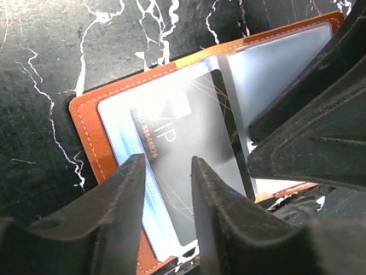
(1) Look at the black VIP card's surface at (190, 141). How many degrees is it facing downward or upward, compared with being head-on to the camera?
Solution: downward by 13°
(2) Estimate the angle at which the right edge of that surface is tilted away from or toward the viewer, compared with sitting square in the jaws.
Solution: away from the viewer by 24°
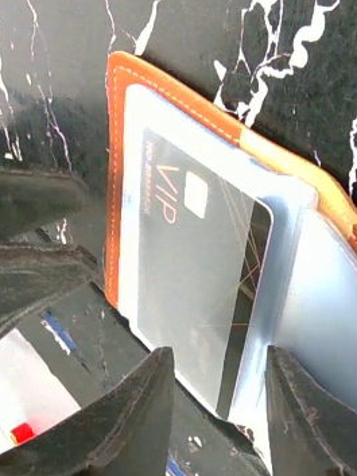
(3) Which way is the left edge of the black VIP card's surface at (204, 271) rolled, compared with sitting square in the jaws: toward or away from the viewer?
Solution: away from the viewer
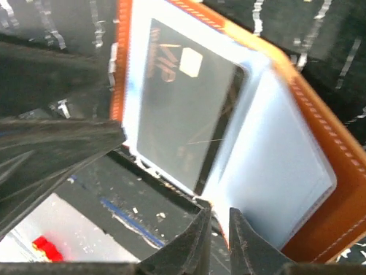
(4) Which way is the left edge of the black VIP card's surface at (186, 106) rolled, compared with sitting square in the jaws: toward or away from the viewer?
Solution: away from the viewer
